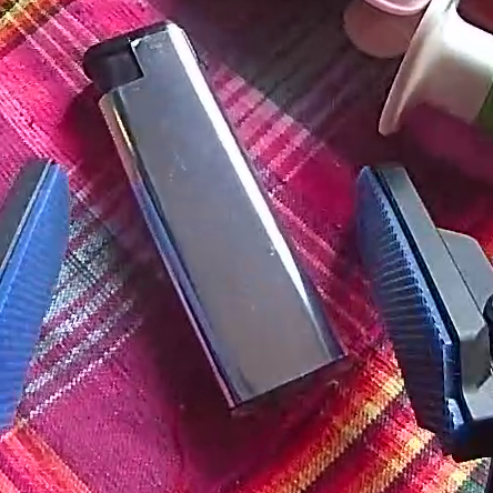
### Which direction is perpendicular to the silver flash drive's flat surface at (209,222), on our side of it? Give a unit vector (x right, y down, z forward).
[-0.01, -0.24, -0.97]

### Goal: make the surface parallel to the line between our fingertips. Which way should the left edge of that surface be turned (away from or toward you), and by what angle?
turn it 4° toward me

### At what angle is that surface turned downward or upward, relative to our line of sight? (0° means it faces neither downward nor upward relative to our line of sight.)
16° upward

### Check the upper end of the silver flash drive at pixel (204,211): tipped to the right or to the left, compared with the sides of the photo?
to the left

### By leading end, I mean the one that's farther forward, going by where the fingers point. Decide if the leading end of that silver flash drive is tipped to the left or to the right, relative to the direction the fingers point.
to the left

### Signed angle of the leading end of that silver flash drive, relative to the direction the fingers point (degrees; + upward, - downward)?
39

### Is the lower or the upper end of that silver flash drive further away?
the upper end

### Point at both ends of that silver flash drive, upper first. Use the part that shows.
(128,32) and (285,388)

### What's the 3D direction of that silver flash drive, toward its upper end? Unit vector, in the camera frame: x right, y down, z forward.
[-0.40, -0.89, 0.23]

